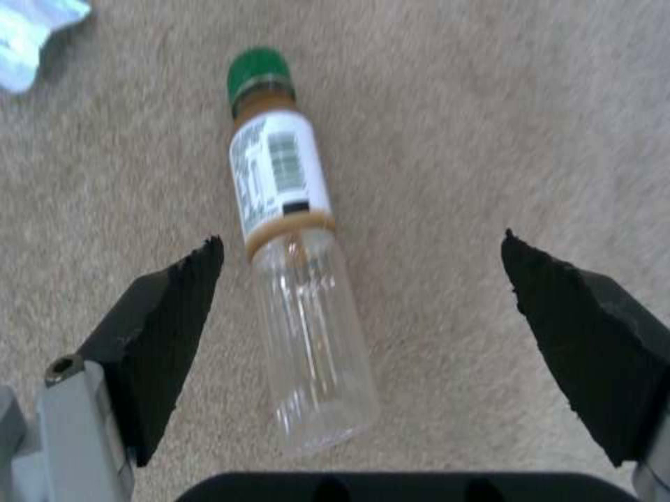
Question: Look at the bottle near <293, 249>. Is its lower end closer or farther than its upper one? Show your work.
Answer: Ends: lower <342, 440>; upper <242, 51>
Axis, upper to lower (right, down, forward): [0.34, 0.92, -0.18]
Result: closer

